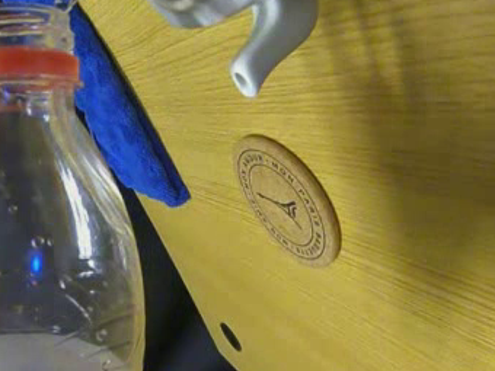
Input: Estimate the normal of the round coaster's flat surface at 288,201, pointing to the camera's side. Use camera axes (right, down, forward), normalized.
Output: x=-0.74, y=0.52, z=-0.42
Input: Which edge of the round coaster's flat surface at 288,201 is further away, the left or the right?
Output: left
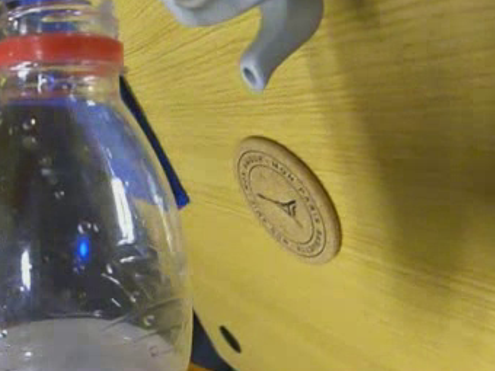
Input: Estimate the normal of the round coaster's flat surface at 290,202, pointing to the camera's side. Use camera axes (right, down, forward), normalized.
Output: x=-0.73, y=0.54, z=-0.42
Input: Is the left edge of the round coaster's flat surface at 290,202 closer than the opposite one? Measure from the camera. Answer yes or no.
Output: no
